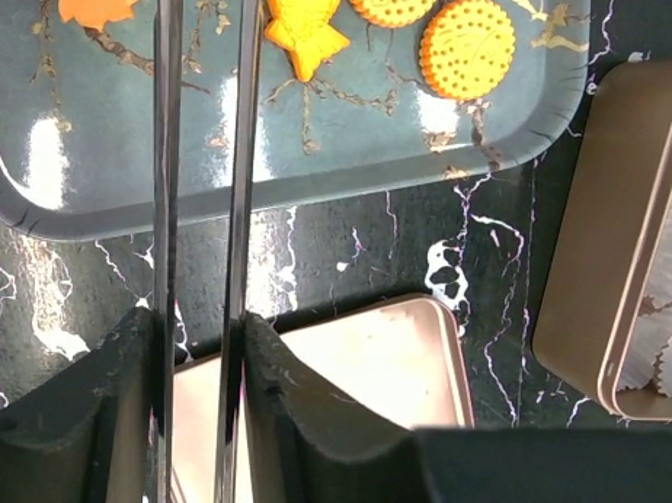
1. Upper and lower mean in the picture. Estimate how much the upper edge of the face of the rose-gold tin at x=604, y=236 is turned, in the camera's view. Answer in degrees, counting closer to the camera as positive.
-6
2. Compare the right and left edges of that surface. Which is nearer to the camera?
The right edge
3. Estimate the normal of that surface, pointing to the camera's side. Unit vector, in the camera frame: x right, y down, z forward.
[-0.94, -0.06, -0.35]
